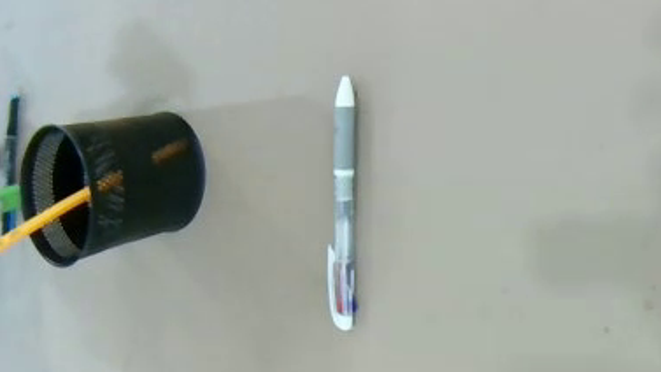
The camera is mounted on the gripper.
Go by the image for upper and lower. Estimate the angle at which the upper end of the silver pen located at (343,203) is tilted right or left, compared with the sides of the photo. 2 deg right
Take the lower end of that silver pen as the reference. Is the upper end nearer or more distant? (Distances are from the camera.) Nearer
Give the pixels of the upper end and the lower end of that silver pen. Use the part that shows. (350,76) and (342,330)
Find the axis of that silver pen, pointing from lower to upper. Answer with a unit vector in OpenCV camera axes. [0.02, -0.99, -0.16]
